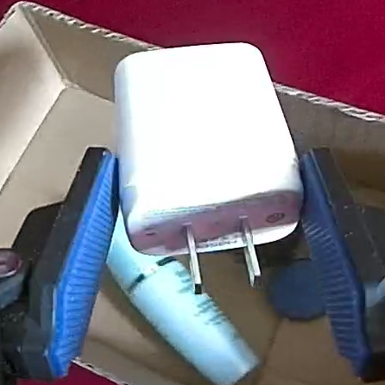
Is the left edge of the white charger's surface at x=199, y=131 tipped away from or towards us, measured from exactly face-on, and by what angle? away by 4 deg
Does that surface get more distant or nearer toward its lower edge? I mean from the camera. nearer
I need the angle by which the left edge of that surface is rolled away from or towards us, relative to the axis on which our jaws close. away by 3 deg
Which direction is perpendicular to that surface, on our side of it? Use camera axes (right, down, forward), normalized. (-0.07, -0.45, -0.89)
